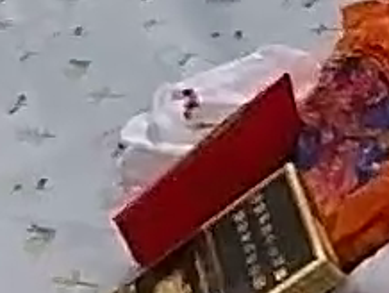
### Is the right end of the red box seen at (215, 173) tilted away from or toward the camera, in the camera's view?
Away from the camera

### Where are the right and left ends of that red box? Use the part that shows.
(305, 96) and (127, 251)

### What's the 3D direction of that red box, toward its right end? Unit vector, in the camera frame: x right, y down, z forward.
[0.74, -0.63, 0.23]

